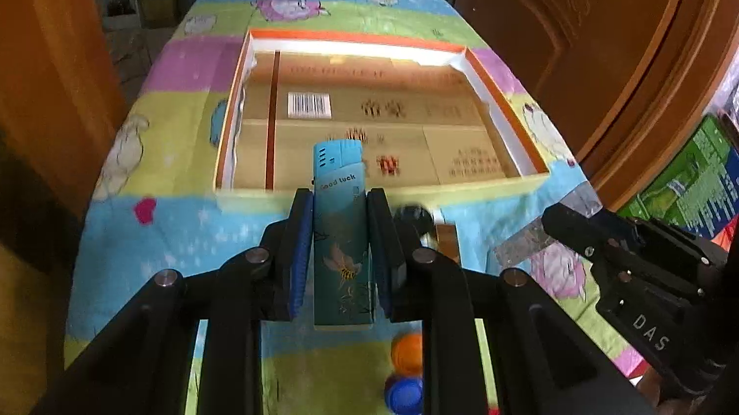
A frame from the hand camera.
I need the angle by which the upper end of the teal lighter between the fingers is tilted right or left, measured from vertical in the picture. 2° left.
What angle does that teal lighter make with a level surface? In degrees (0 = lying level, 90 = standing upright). 13°.
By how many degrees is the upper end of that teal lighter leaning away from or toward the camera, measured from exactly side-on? 12° away from the camera.
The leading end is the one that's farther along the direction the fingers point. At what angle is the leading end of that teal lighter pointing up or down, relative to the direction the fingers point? 42° up.
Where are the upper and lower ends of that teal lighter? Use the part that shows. column 338, row 140 and column 345, row 326
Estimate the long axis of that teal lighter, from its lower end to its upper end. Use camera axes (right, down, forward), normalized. x=-0.08, y=-0.96, z=0.27
